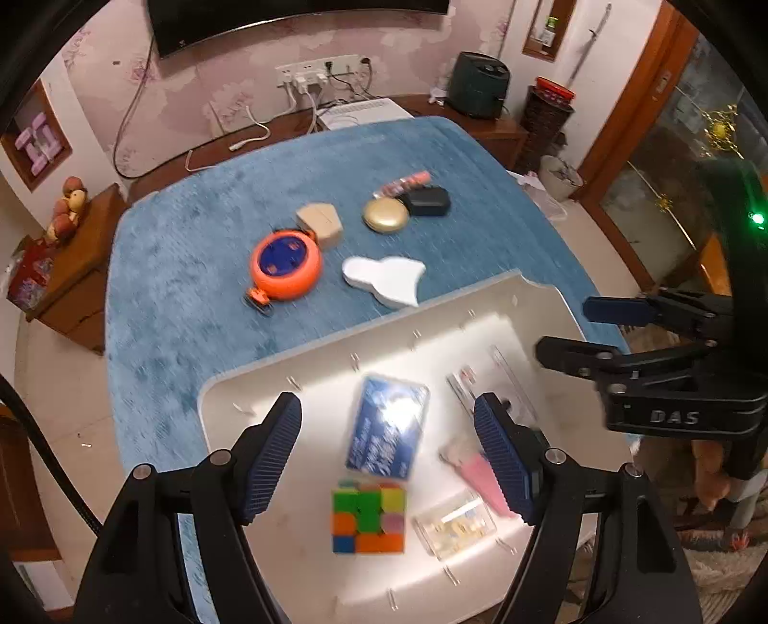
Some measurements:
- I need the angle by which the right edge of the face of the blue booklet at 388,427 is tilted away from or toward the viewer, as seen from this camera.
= 5 degrees away
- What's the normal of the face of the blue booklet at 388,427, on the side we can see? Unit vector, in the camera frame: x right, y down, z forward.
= [0.08, -0.40, -0.91]
